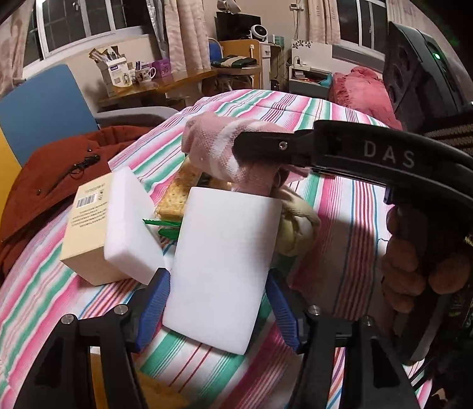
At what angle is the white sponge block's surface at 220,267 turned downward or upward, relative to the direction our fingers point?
27 deg up.

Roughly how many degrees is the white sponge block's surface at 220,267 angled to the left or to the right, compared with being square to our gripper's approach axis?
19 deg left.

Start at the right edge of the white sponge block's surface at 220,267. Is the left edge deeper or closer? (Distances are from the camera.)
Deeper.

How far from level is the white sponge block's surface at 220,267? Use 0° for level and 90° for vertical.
29 deg.

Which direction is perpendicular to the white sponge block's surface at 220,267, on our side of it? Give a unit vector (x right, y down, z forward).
(-0.19, -0.27, -0.95)

